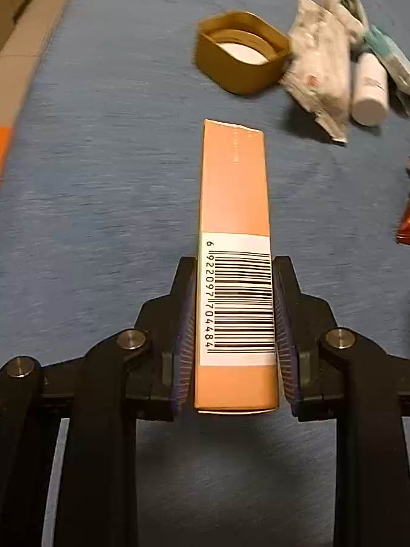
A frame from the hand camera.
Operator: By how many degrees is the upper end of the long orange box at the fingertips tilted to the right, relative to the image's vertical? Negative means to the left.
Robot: 1
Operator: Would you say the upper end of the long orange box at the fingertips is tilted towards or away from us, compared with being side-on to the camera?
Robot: away from us
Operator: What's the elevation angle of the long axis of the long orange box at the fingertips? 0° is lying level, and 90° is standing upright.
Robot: 1 deg
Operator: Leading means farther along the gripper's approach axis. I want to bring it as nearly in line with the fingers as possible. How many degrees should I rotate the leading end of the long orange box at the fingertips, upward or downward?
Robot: turn it 41 deg downward
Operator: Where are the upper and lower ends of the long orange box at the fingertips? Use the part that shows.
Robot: (235, 119) and (232, 413)
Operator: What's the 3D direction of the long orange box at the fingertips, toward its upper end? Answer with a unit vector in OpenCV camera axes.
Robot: x=0.04, y=-0.95, z=0.30
